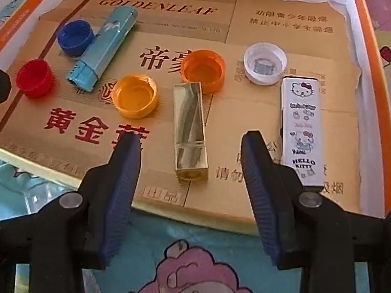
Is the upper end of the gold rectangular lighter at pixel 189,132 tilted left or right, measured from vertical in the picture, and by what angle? 4° left
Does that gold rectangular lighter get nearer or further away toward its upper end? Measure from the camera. Further away
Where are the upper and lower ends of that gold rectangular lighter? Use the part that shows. 186,82 and 193,181
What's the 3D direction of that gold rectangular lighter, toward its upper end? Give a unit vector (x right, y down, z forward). (-0.07, -0.90, 0.43)
